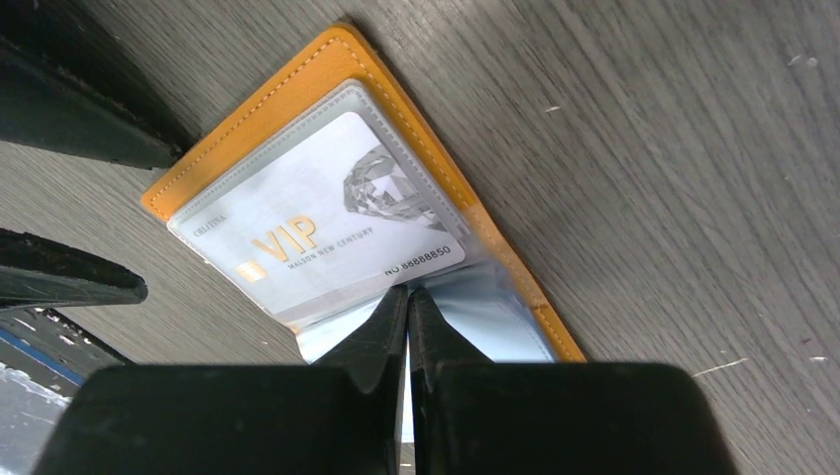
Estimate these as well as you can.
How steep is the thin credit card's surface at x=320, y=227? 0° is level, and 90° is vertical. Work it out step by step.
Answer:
Normal (right, down, forward): [-0.20, 0.59, -0.78]
Up: [-0.24, 0.60, -0.77]
Result: 2 degrees
